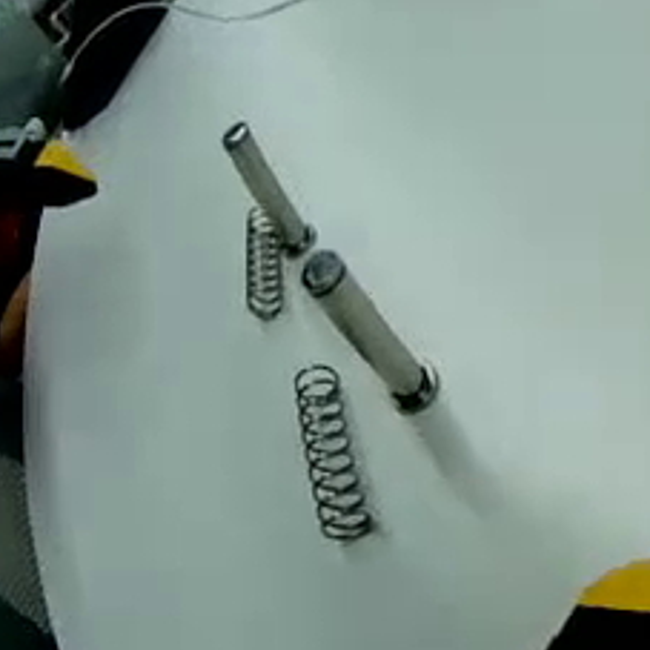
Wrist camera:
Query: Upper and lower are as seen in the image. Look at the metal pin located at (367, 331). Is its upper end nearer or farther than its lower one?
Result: Nearer.
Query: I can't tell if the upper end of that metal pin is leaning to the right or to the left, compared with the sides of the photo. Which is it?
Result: Left.
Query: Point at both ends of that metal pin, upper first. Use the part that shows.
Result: (311, 255) and (428, 404)
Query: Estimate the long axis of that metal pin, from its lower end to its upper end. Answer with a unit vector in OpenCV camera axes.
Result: (-0.50, -0.53, -0.68)
